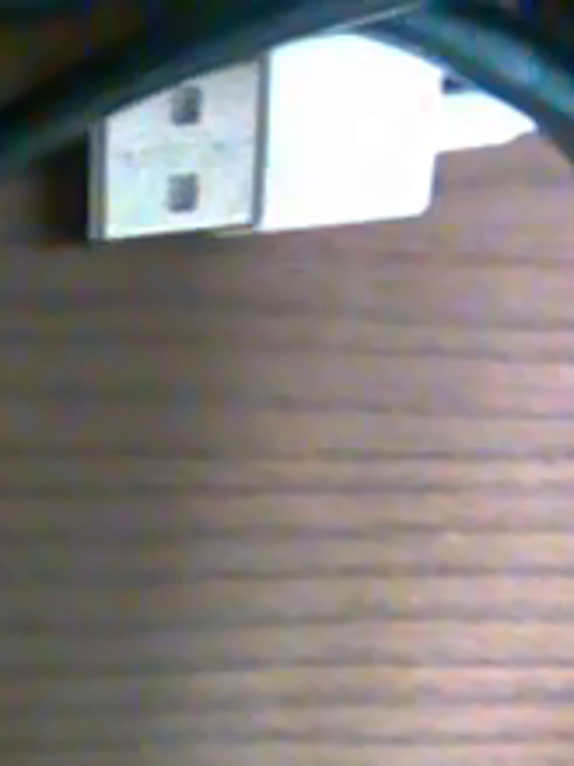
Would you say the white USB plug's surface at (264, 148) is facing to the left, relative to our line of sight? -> No
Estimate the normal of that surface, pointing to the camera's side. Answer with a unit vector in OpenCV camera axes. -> x=0.57, y=0.15, z=-0.81
